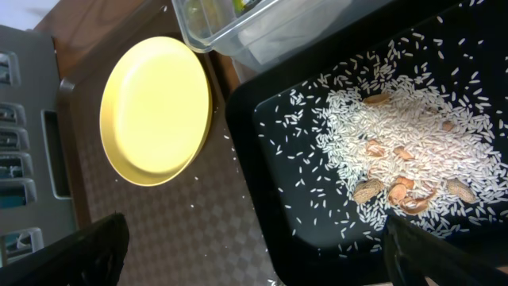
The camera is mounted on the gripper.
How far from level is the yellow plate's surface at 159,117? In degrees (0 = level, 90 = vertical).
2°
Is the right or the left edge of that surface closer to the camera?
the right edge
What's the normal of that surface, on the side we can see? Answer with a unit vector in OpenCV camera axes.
x=-0.43, y=-0.02, z=-0.90
